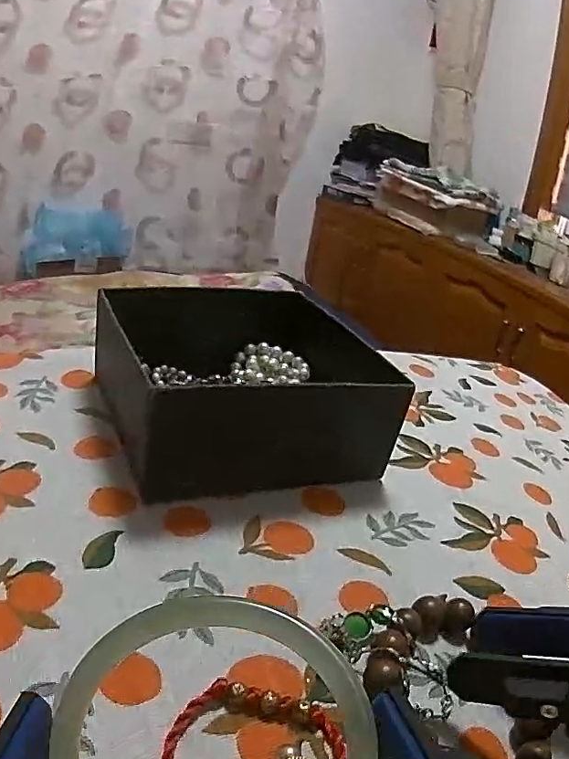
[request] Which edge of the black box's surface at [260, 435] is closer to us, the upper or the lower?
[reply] Upper
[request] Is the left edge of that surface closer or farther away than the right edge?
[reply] Closer
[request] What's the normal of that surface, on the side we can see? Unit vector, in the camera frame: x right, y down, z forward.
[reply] [0.41, 0.49, -0.77]
